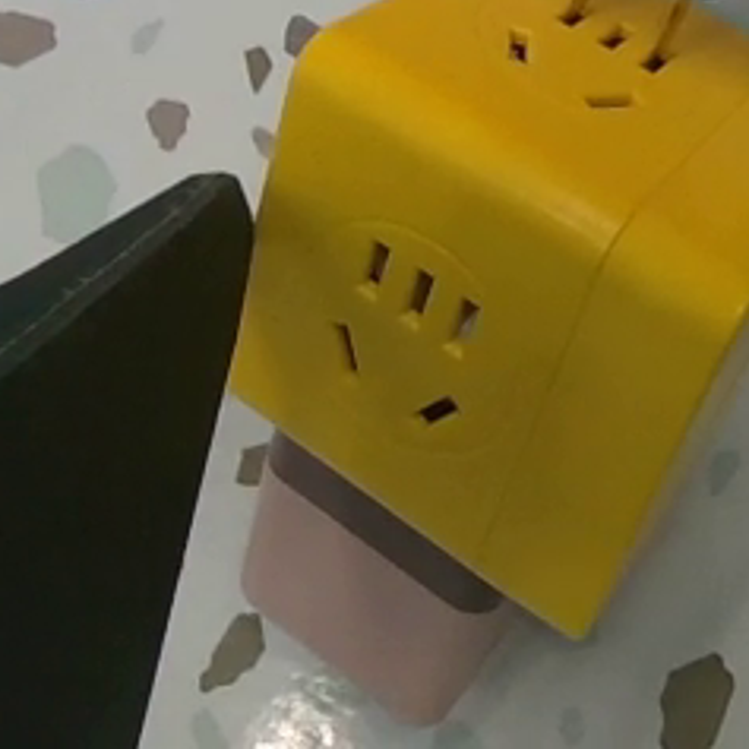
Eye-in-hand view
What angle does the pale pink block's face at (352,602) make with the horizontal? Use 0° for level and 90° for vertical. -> 56°
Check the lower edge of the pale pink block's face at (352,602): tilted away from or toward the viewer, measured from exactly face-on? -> away
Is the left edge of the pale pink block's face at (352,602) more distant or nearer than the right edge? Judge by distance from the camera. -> more distant
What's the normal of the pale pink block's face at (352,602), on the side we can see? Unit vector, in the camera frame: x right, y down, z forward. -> x=-0.60, y=0.59, z=-0.55
